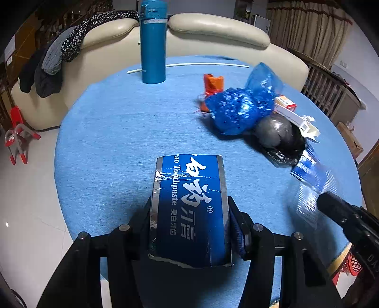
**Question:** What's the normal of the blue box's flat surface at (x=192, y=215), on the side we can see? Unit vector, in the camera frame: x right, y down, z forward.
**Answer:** (0.01, -0.62, -0.78)

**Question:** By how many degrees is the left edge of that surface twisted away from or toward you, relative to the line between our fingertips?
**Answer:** 0 degrees

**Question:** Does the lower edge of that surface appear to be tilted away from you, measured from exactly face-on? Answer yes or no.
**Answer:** no

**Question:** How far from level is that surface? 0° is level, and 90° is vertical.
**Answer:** 4 degrees

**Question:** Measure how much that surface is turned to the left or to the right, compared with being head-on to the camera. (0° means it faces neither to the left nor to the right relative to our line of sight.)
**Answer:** 1 degree right

